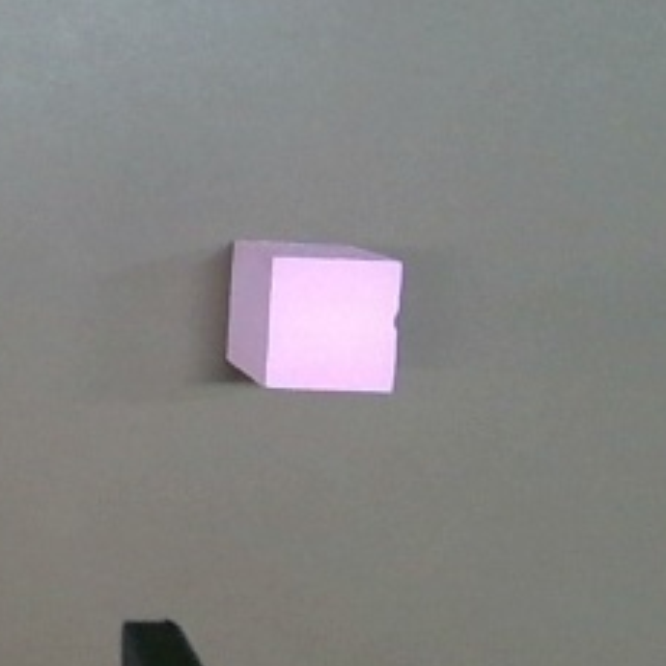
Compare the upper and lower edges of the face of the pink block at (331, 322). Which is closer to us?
The upper edge

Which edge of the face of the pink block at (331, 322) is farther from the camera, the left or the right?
The right edge

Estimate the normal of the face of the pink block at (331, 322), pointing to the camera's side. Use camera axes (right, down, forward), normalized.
[0.35, 0.15, -0.92]

